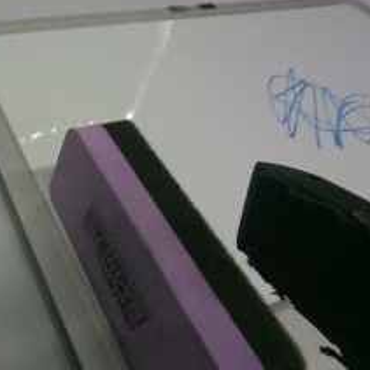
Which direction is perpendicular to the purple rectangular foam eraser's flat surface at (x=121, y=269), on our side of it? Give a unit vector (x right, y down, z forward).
x=-0.70, y=0.16, z=-0.69
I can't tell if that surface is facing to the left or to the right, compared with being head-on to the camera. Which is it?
to the left
